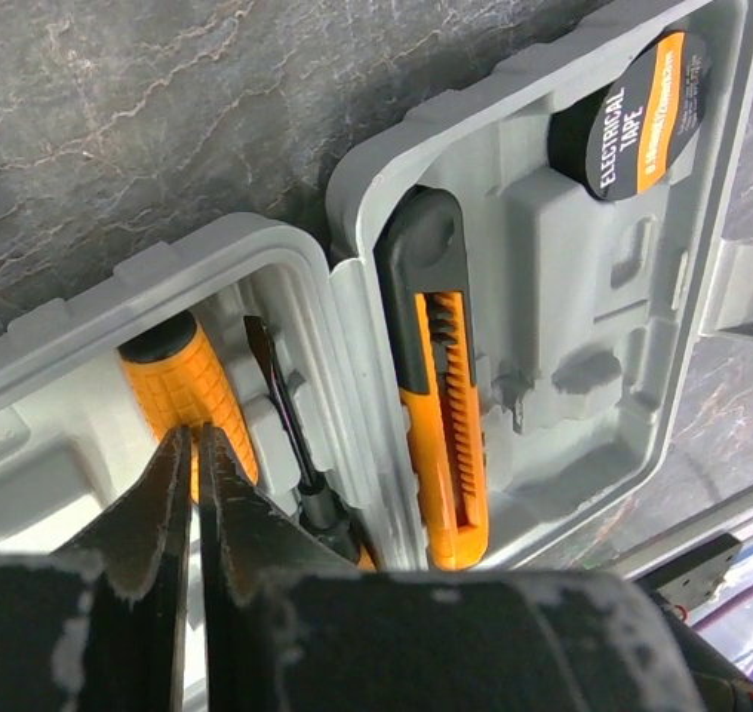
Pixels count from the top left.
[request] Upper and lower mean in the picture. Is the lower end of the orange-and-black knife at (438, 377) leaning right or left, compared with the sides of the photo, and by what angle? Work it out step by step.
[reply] Ends: lower (463, 568); upper (412, 192)
Result: right by 8°
